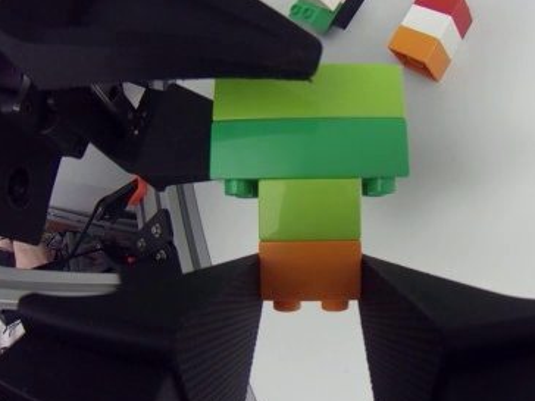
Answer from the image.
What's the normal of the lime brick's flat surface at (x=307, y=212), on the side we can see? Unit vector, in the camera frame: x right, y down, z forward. x=-0.16, y=-0.02, z=-0.99
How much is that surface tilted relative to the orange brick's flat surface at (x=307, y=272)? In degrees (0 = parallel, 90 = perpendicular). 4 degrees
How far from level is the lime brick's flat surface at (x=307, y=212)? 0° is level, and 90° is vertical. 35 degrees
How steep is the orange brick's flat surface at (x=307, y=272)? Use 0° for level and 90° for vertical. 35 degrees
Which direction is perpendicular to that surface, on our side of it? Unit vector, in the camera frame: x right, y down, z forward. x=-0.18, y=0.05, z=-0.98
